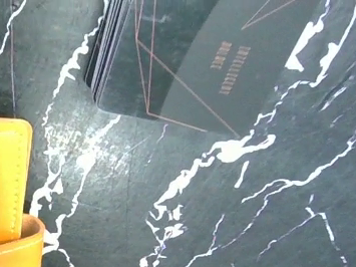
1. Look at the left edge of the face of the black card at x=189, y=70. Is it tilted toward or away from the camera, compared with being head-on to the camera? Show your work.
Normal (right, down, forward): [0.34, 0.33, -0.88]
Result: toward the camera
